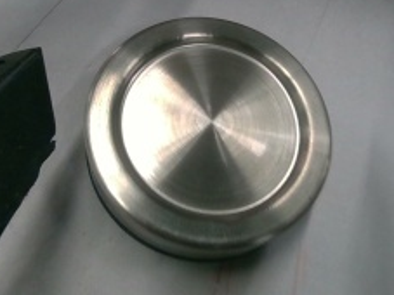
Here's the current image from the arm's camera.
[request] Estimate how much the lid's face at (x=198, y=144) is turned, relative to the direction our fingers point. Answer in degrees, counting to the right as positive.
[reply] 12
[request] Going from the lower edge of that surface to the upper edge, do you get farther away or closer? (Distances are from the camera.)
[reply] Farther away.
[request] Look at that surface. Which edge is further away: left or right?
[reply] The right edge.
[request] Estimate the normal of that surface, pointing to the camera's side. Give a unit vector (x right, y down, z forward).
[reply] [0.14, -0.30, -0.94]
